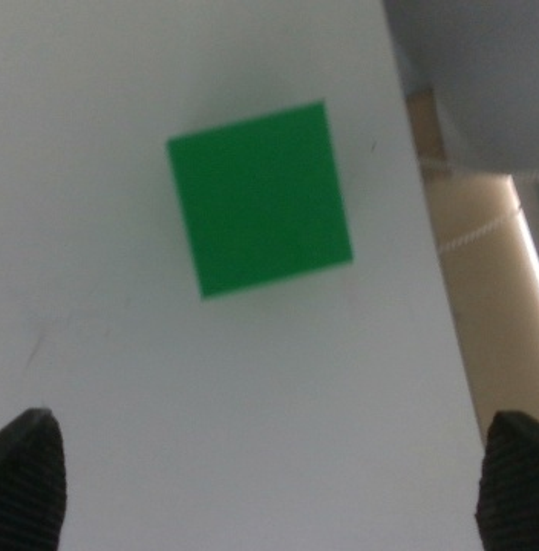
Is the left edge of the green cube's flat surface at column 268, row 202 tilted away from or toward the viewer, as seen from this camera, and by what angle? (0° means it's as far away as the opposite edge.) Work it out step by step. Normal (right, down, forward): [0.07, 0.15, -0.99]
Result: Toward the viewer by 4 degrees.
